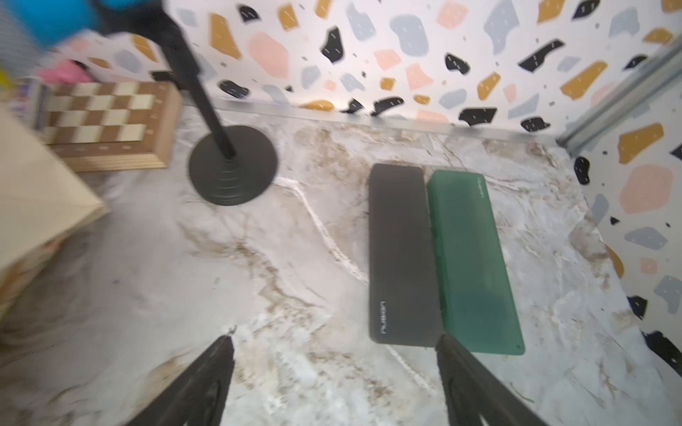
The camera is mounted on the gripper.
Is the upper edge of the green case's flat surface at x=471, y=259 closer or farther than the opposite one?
farther
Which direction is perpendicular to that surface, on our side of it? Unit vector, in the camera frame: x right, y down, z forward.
x=0.04, y=-0.45, z=-0.89
